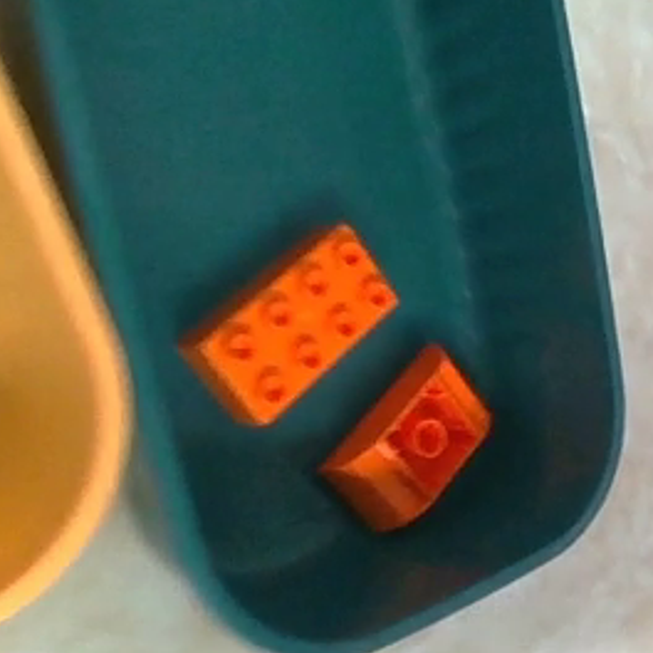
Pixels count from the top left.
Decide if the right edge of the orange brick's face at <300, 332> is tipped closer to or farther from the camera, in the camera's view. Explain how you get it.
Normal (right, down, forward): (0.51, -0.02, -0.86)
Result: Farther from the camera.
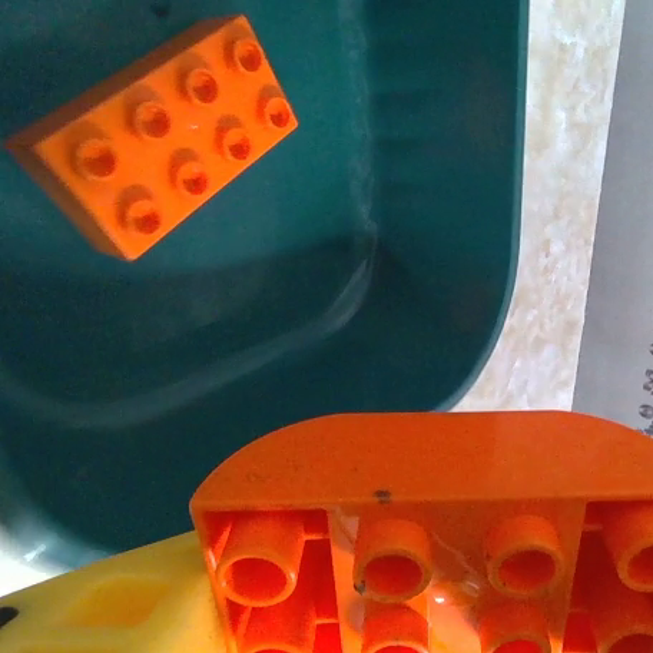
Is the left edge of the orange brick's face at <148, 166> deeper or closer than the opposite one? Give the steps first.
Normal (right, down, forward): (0.65, 0.18, -0.74)
Result: Closer.
